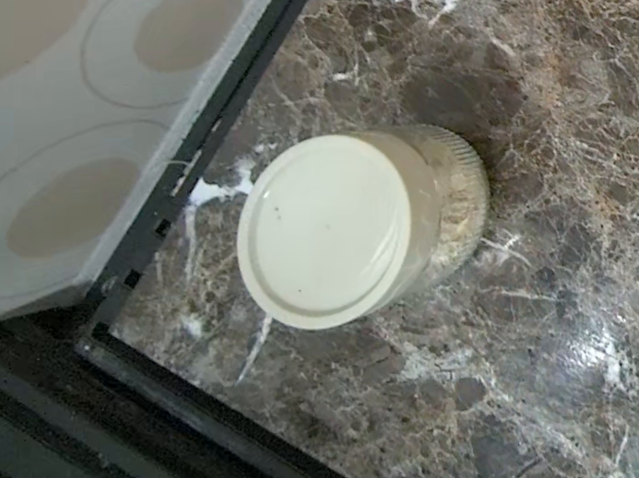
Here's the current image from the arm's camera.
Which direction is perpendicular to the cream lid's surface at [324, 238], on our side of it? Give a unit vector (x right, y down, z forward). [-0.63, 0.16, -0.76]
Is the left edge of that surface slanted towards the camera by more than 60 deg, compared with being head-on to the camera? No
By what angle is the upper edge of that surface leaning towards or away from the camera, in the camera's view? Towards the camera by 12 deg
